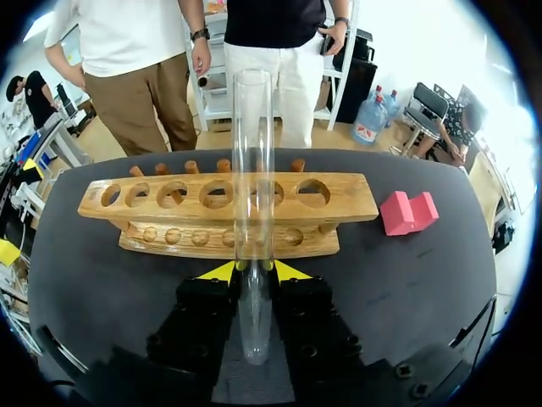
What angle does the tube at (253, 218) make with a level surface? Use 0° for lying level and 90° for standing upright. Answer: 35°.
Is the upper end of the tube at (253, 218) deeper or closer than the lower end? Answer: Closer.
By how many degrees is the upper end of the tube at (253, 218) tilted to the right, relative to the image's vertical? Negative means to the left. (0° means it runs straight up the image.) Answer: 0
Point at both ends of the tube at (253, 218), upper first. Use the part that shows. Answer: (253, 69) and (256, 365)
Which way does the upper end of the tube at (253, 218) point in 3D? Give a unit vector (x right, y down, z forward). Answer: x=0.00, y=-1.00, z=-0.08
